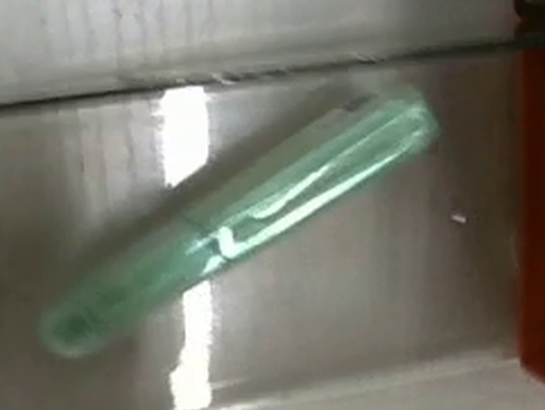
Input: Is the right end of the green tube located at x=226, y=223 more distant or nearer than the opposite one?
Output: more distant
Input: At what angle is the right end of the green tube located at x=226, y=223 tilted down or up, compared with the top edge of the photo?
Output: 33 degrees up
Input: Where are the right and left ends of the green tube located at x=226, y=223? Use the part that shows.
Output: x=423, y=98 and x=43, y=340
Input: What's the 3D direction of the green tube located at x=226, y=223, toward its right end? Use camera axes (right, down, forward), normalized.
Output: x=0.82, y=-0.52, z=0.22
